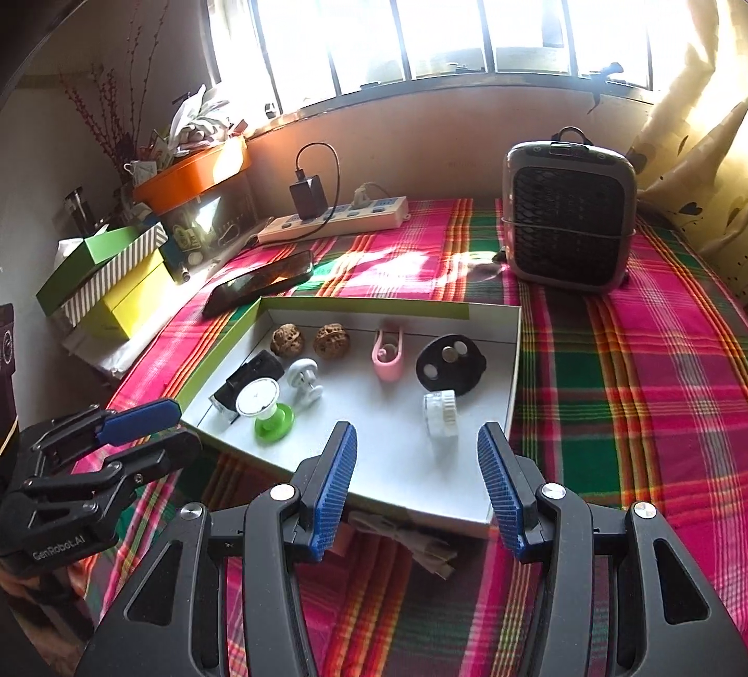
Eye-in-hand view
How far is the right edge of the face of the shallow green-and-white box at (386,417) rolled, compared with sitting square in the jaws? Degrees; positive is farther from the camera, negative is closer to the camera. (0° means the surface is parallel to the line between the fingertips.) -10
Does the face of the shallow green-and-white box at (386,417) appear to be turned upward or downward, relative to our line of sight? upward
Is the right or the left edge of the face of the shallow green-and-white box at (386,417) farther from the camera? the left edge
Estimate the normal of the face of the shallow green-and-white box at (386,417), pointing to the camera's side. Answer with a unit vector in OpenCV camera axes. (-0.25, -0.72, -0.65)
